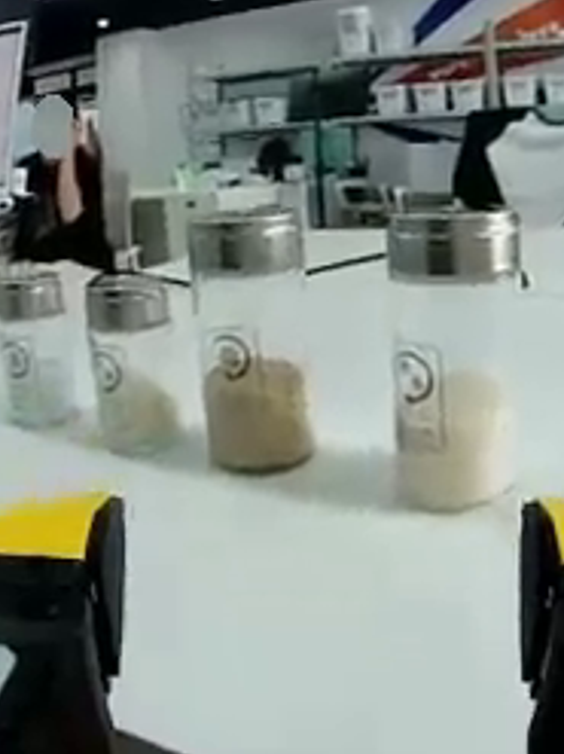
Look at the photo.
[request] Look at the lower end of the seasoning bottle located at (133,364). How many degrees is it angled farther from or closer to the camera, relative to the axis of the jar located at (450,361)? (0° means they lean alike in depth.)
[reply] 1° closer to the camera.
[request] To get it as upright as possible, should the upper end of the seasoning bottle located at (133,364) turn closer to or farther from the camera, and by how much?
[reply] Turn it 3° closer to the camera.
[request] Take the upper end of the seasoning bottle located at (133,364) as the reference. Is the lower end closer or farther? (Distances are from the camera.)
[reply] Farther.
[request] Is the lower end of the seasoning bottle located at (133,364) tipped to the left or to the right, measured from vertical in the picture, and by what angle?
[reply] 4° to the right.
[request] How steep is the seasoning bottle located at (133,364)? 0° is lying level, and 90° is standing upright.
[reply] 85°.
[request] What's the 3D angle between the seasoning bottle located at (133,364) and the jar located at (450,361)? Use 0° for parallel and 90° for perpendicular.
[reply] 2°.
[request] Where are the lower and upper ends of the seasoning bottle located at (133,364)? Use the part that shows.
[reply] (141,454) and (129,275)
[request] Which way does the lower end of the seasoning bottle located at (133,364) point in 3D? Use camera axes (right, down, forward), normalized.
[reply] [0.03, 0.97, 0.25]
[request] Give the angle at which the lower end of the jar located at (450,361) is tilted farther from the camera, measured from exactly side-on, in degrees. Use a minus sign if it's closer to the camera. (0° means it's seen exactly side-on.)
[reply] 16
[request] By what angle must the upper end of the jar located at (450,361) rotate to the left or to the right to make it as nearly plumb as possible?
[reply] Turn it 1° to the left.
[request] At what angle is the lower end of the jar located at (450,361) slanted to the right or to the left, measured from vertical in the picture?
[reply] 0°.
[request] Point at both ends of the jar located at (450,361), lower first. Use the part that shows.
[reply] (447,508) and (448,213)
